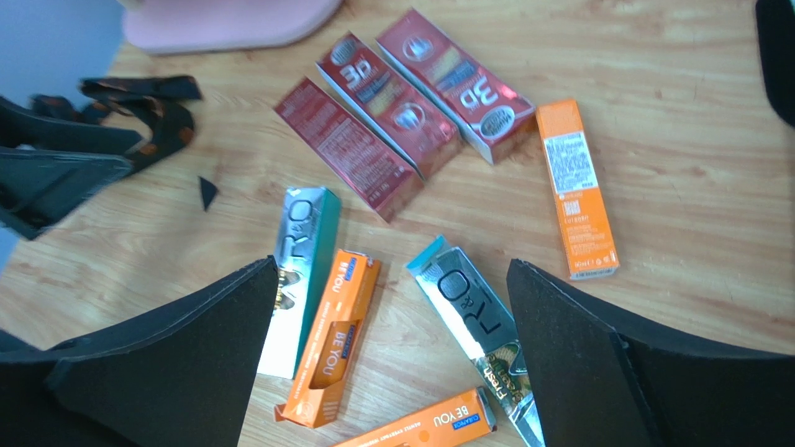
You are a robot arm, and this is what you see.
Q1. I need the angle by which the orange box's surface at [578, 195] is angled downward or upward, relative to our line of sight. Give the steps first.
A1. Normal (right, down, forward): (-0.32, -0.30, -0.90)
Result: upward by 21 degrees

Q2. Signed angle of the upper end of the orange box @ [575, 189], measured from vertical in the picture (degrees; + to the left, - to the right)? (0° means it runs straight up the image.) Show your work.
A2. Ends: upper [555, 102]; lower [595, 277]
Result: 13

